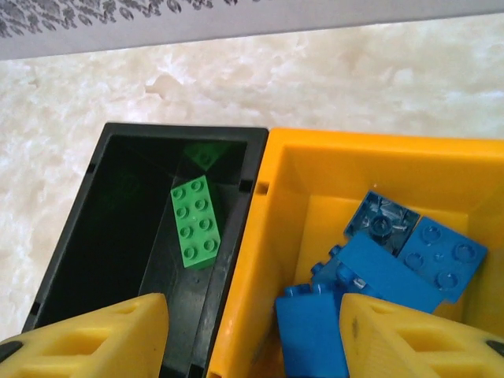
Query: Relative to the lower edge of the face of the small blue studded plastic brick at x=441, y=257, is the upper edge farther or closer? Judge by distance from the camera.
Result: farther
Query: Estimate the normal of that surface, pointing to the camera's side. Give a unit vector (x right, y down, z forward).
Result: x=-0.29, y=-0.48, z=-0.83
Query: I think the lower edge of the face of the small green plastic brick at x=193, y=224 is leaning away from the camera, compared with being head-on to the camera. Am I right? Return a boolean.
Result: false
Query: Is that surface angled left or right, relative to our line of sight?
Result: left
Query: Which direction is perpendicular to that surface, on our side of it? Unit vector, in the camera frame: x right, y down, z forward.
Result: x=-0.33, y=-0.33, z=-0.89
